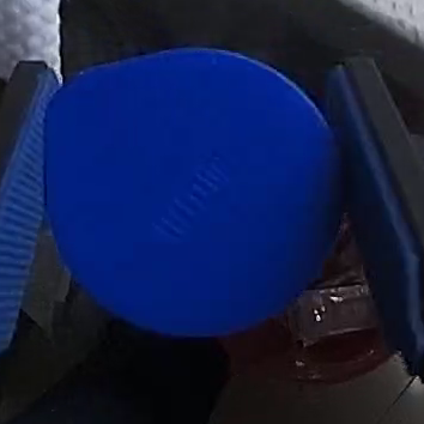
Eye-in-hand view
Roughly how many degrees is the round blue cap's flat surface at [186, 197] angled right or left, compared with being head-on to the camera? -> 6 degrees left.
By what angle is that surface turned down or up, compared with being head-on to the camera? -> 3 degrees down.
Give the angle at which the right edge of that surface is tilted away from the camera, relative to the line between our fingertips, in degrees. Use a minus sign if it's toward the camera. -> -6
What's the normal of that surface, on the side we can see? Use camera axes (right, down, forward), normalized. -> [-0.07, 0.08, -0.99]
